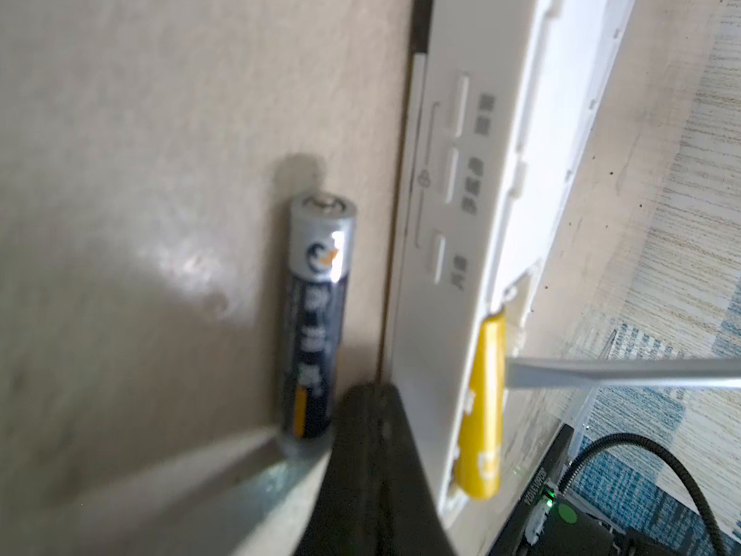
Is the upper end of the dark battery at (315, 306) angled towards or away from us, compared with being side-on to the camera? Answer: Towards
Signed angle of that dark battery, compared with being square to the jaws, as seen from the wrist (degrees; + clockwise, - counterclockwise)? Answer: 8
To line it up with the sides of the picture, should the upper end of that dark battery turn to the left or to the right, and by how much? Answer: Turn it 6° left
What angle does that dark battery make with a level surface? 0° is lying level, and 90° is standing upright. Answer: 1°
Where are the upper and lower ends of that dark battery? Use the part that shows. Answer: (326, 192) and (302, 439)
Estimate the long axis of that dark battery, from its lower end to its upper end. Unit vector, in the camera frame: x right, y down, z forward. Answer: (0.13, -0.86, -0.50)
